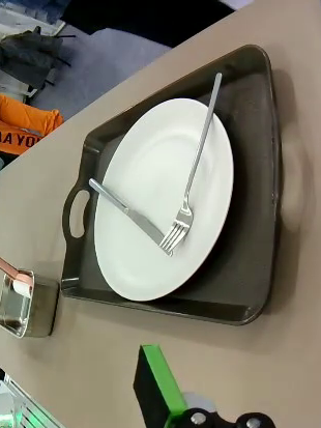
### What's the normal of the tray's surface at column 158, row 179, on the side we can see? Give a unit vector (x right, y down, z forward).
[-0.70, -0.26, -0.67]

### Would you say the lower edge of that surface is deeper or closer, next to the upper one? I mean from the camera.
Closer

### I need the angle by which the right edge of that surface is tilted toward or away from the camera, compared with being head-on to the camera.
48 degrees toward

